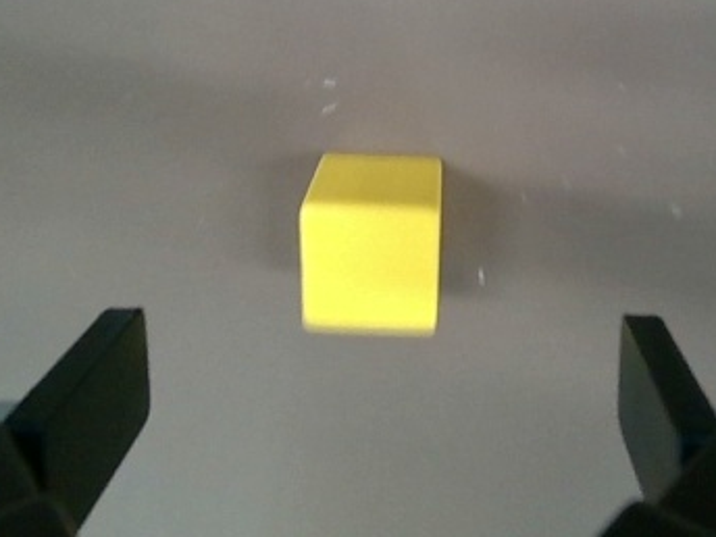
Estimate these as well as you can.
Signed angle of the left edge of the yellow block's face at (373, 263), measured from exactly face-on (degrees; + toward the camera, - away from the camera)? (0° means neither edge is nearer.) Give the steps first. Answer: Normal (right, down, forward): [-0.12, 0.50, -0.86]
Result: -7
